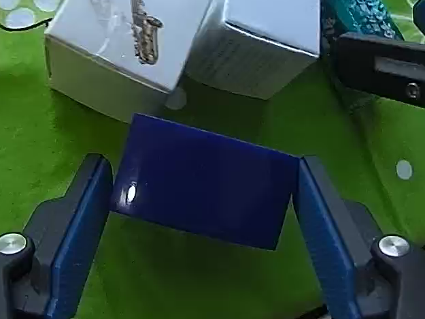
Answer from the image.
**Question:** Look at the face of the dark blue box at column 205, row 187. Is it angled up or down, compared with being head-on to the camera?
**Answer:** Down

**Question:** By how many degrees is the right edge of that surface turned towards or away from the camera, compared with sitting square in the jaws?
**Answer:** Away from the camera by 6 degrees

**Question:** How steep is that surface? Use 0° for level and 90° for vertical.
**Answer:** 19 degrees

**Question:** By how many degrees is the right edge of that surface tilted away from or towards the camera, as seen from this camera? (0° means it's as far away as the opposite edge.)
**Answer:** Away from the camera by 8 degrees

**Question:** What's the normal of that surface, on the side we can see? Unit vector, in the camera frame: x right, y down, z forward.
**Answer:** [0.15, 0.08, -0.99]

